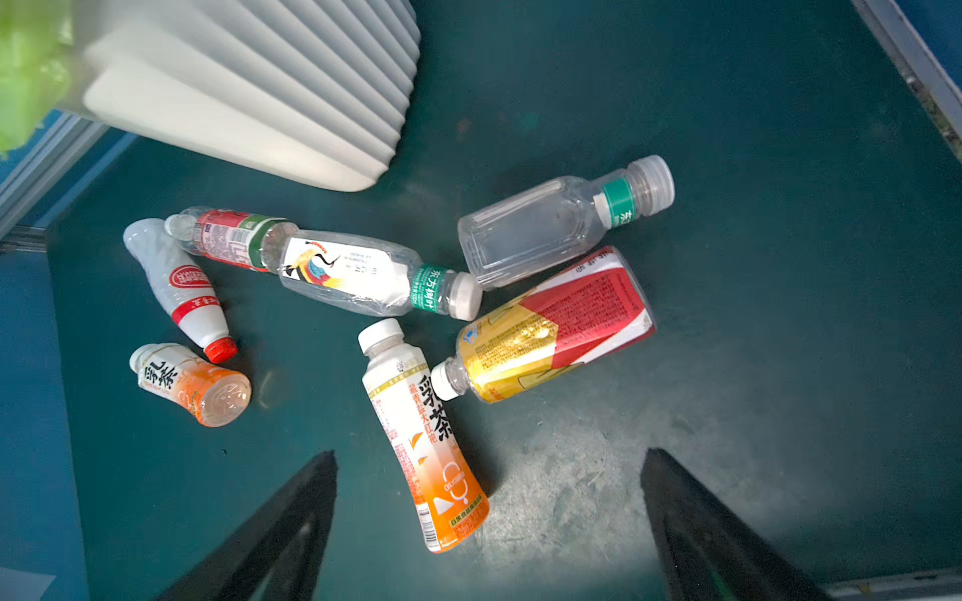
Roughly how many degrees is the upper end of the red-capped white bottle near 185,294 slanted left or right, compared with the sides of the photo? 33 degrees left.
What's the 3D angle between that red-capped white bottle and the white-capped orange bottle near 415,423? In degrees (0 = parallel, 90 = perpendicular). 15 degrees.
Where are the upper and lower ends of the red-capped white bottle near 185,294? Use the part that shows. 137,221 and 227,359
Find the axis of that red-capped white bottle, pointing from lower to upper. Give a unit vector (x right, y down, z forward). (-0.63, -0.77, 0.06)
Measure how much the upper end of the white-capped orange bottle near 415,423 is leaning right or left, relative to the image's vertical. 20 degrees left.
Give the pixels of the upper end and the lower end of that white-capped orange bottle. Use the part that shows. 377,322 and 459,543
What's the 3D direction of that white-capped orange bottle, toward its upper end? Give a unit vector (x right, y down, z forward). (-0.43, -0.88, 0.19)
